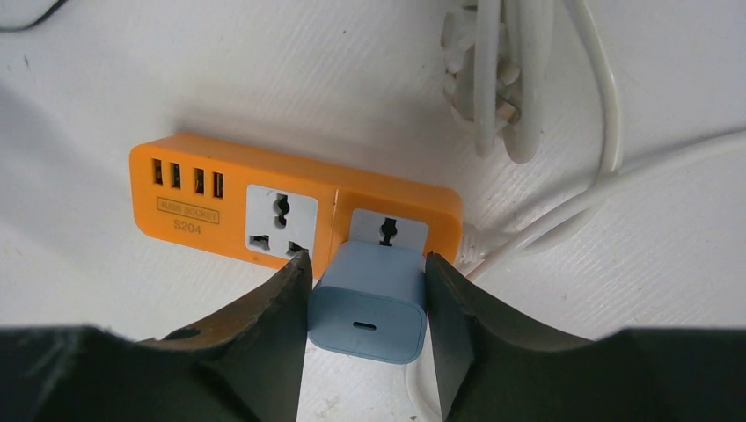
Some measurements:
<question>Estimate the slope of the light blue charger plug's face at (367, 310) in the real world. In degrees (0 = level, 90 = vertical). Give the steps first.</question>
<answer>Normal (right, down, forward): x=-0.12, y=0.22, z=-0.97
Up: x=-0.19, y=0.32, z=-0.93
Result: 7 degrees</answer>
